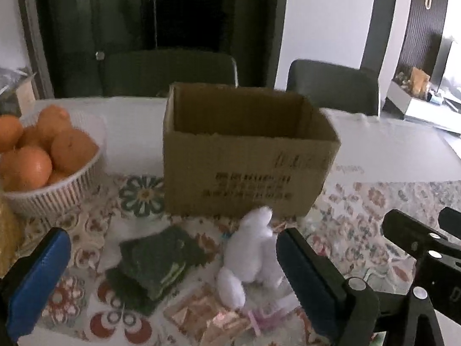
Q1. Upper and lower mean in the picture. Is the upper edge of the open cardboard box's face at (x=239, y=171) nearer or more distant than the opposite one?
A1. Nearer.

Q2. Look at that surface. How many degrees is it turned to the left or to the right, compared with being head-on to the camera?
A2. Right by 8°.

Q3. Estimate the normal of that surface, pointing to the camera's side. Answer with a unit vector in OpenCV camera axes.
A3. x=0.07, y=0.69, z=-0.72

